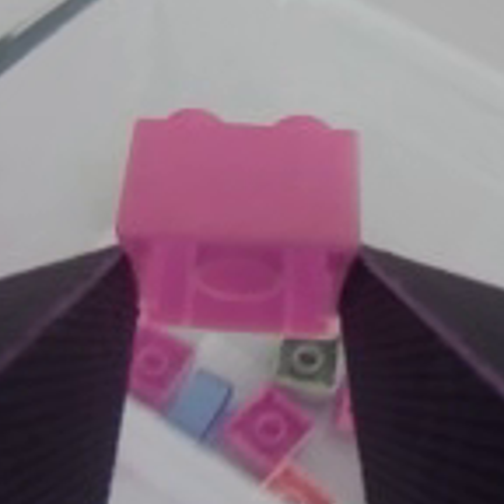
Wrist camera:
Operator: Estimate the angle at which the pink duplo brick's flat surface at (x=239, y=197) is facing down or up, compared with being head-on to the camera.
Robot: 25 degrees up
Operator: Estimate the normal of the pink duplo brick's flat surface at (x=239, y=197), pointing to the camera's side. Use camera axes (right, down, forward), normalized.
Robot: x=0.03, y=-0.35, z=-0.93
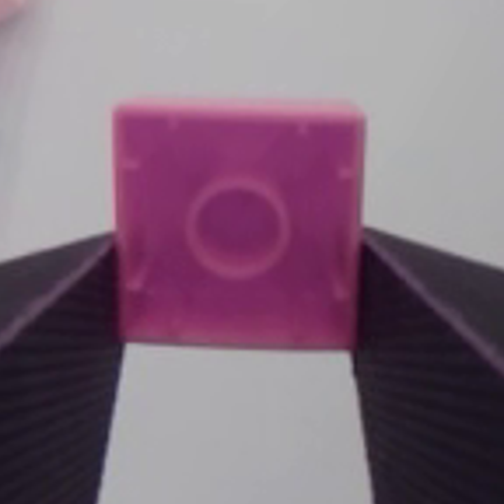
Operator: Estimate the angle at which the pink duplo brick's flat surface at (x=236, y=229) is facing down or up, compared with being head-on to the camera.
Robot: 16 degrees down
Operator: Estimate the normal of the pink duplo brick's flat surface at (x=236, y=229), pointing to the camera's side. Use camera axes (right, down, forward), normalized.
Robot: x=-0.01, y=0.30, z=-0.96
